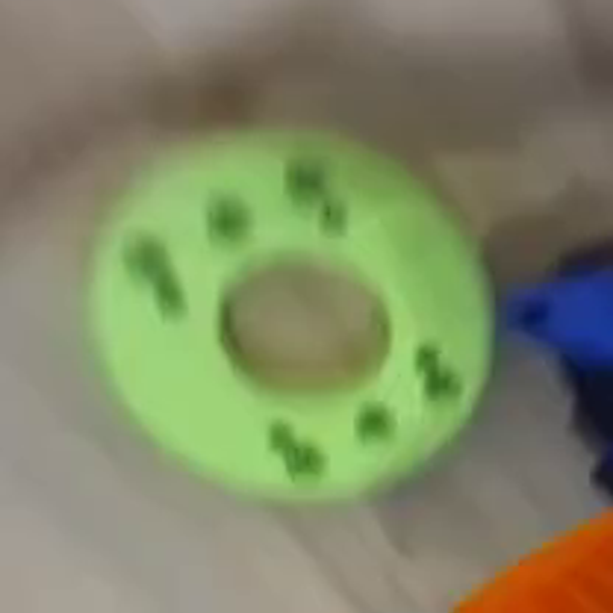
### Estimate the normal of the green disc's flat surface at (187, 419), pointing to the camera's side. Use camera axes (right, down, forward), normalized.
x=-0.01, y=0.22, z=-0.97

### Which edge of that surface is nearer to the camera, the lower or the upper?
upper

